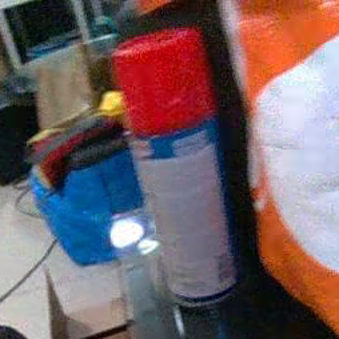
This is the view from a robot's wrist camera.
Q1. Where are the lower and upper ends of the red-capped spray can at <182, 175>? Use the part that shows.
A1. <208, 303> and <152, 33>

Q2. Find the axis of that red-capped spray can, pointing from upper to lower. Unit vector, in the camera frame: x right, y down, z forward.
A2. (0.21, 0.88, 0.42)

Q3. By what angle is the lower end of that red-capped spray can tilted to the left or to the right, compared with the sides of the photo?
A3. right by 12°

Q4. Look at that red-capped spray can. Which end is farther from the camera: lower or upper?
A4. lower

